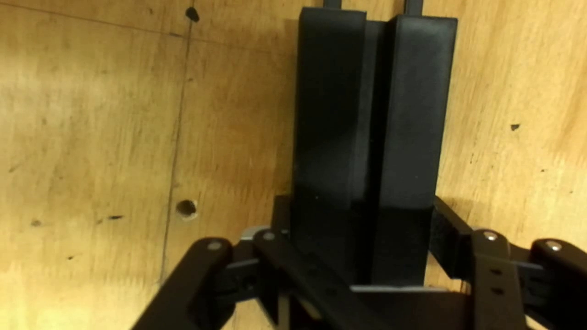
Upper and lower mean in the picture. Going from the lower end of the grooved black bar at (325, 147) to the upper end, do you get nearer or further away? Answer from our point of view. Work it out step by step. Ends: upper (331, 7); lower (320, 279)
Axis, lower to upper (right, down, forward): (0.02, -0.98, -0.21)
Result: nearer
